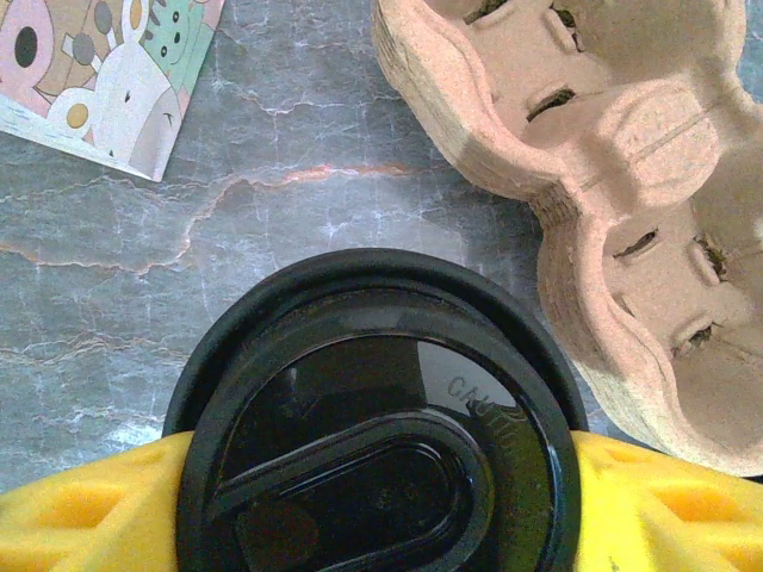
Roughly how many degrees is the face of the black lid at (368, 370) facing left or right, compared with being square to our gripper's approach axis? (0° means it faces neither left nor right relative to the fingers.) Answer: right by 3 degrees
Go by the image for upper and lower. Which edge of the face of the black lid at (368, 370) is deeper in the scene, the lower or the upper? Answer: lower
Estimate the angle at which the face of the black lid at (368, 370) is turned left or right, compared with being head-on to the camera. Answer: right by 1 degree
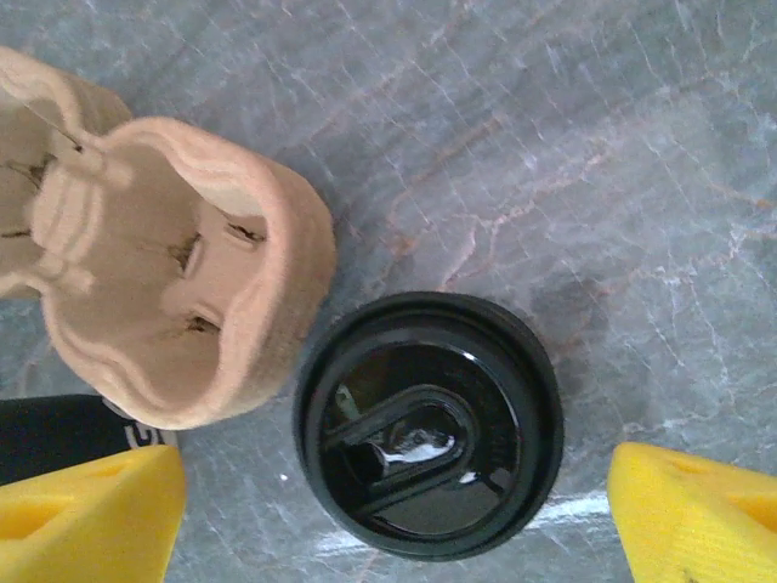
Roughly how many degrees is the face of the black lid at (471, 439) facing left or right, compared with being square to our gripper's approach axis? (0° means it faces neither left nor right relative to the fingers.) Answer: left by 12 degrees
